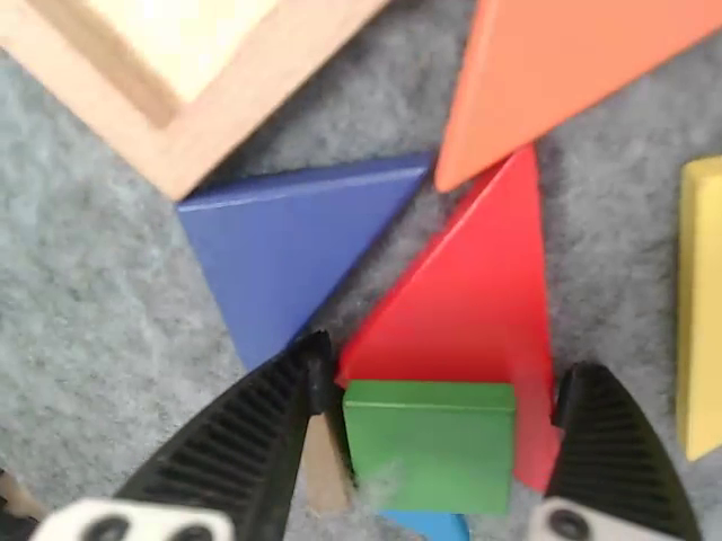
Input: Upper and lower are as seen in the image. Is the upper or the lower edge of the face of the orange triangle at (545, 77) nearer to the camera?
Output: The upper edge
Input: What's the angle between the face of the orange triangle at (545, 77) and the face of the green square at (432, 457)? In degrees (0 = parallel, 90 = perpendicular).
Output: 8°
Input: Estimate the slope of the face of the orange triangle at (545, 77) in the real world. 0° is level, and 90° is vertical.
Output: 7°
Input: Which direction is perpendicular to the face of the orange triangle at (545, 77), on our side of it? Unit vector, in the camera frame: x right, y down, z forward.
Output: [-0.03, 0.54, -0.84]
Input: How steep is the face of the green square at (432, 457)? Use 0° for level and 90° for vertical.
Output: 2°
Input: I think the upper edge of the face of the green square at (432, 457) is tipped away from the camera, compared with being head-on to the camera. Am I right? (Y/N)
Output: N
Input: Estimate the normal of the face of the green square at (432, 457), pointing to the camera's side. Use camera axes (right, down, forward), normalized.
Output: [-0.17, 0.52, -0.84]
